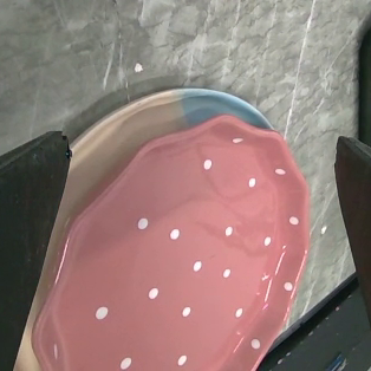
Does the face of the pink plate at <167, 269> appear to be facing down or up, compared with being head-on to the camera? Down.
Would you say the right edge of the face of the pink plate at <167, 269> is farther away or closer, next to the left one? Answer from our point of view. Farther away.
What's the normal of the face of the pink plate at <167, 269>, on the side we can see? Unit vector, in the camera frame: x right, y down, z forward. [0.61, 0.31, -0.73]
